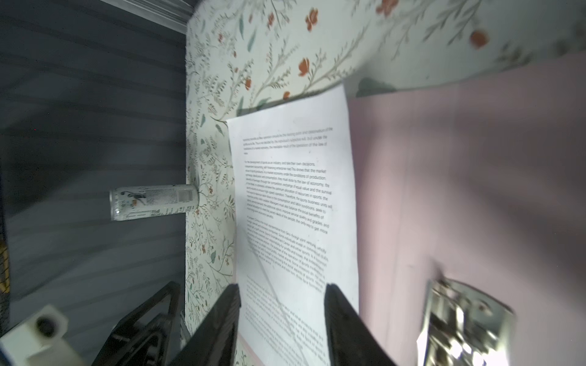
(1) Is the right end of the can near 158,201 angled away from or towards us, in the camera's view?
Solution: Away.
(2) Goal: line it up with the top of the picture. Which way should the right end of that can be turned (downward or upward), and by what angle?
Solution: Turn it 5 degrees down.
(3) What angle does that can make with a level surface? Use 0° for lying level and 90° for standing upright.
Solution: 89 degrees.
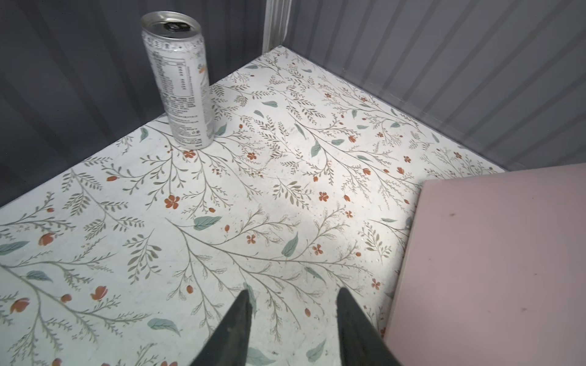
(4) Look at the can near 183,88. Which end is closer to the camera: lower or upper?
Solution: Upper.
